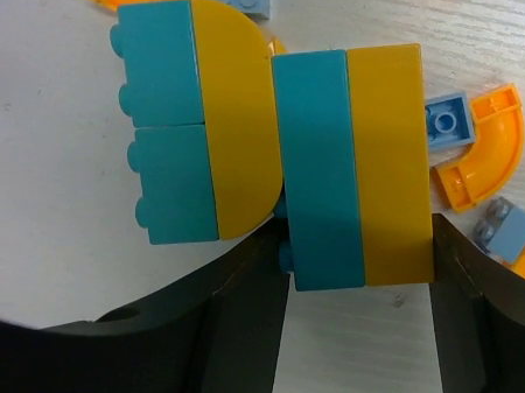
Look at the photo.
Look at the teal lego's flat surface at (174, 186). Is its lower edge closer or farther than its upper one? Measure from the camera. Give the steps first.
Normal (right, down, forward): x=-0.26, y=0.20, z=-0.94
Result: farther
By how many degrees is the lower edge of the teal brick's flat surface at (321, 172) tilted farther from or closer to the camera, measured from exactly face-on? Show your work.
Normal (right, down, forward): x=-0.24, y=0.20, z=-0.95
Result: 8° farther
